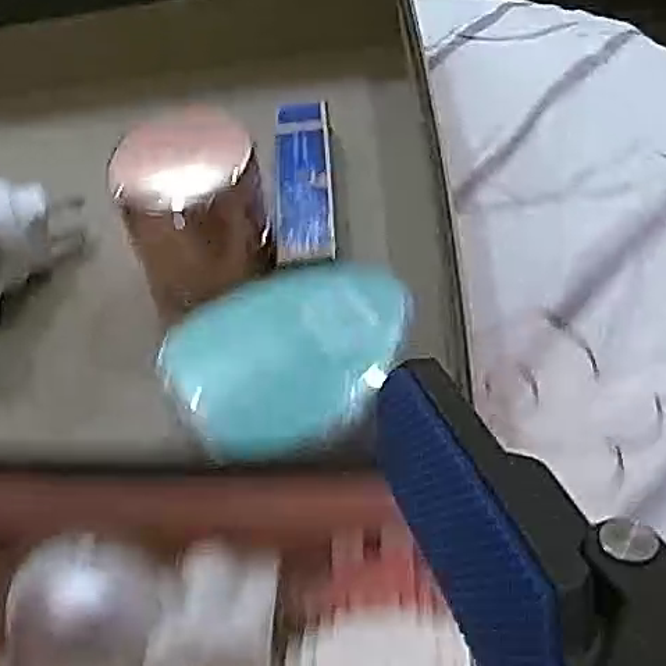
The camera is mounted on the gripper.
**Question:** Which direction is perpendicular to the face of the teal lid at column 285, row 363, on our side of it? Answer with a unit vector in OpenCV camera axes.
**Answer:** [-0.03, -0.64, -0.77]

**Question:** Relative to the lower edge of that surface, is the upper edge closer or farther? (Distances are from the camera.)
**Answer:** farther

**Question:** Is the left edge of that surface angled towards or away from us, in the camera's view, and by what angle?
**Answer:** away by 5°

